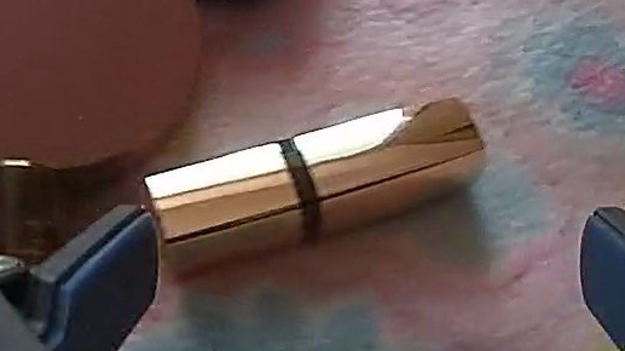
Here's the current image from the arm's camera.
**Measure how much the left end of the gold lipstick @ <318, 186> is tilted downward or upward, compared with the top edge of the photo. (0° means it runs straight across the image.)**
Downward by 16°.

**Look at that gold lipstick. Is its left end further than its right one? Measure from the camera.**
No.

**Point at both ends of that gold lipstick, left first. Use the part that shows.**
<153, 232> and <481, 137>

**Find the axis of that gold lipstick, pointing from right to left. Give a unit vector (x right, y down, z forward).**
(-0.94, 0.27, -0.21)

